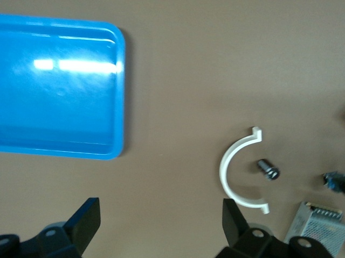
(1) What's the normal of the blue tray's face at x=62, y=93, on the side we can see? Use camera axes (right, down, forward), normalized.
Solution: x=-0.02, y=0.22, z=-0.97
